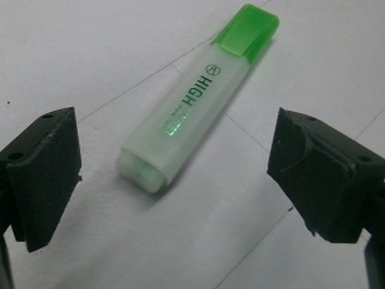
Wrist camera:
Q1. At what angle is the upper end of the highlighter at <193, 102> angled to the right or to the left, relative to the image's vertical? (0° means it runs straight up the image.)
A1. to the right by 36 degrees

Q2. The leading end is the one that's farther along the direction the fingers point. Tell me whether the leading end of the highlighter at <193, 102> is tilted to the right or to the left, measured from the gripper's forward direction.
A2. to the right

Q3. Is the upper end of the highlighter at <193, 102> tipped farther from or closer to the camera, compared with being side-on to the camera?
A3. farther from the camera

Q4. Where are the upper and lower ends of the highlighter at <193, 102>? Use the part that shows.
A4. <264, 7> and <133, 184>

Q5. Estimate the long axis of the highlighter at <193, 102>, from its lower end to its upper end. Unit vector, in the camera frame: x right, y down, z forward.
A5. x=0.49, y=-0.73, z=0.47

